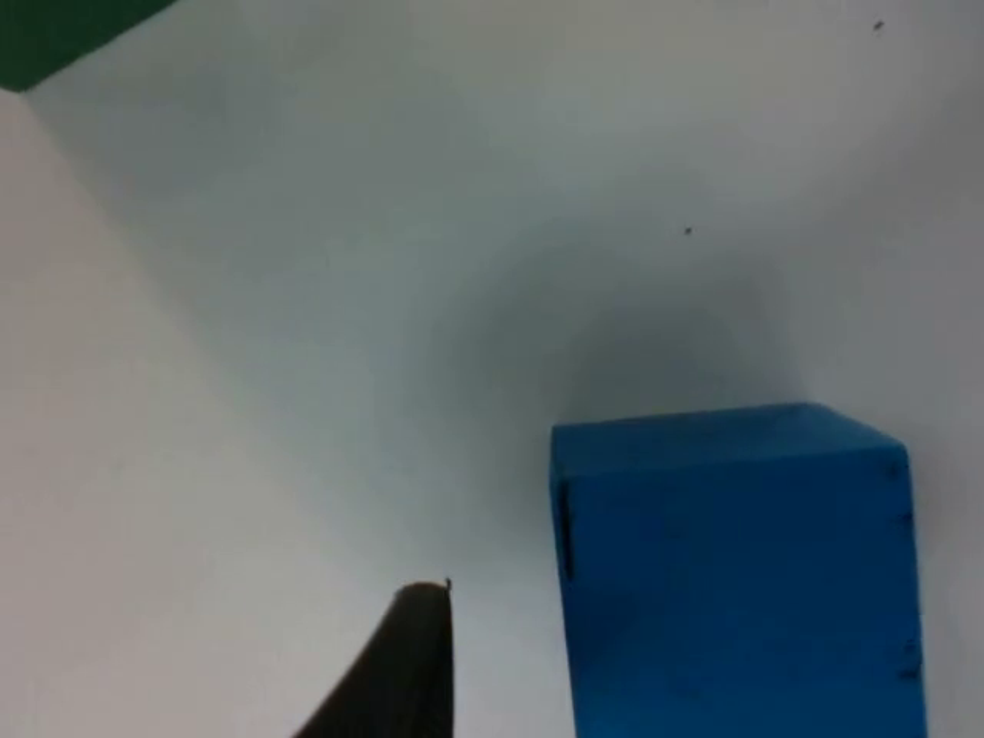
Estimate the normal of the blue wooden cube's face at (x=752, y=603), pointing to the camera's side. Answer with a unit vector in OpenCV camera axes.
(-0.06, 0.05, -1.00)
